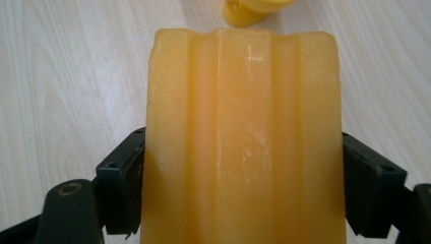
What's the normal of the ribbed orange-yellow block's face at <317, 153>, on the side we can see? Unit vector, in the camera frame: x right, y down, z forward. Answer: (-0.01, -0.09, -1.00)
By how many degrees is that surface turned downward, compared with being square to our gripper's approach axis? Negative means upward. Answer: -23
